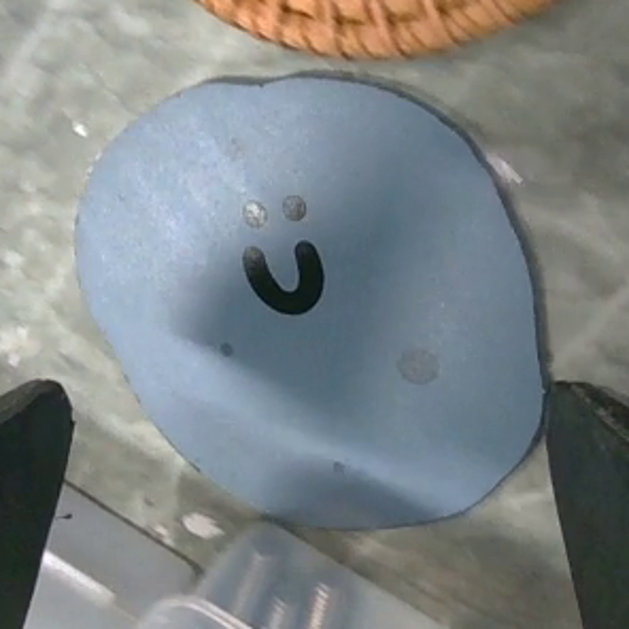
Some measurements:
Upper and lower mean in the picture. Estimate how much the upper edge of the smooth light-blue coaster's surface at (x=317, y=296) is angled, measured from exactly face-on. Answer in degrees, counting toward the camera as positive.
20
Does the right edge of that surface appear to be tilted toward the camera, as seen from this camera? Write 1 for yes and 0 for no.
1
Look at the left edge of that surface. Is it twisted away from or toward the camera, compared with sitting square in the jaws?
Away from the camera.
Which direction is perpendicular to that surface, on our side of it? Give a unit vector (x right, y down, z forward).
(-0.36, 0.34, -0.87)
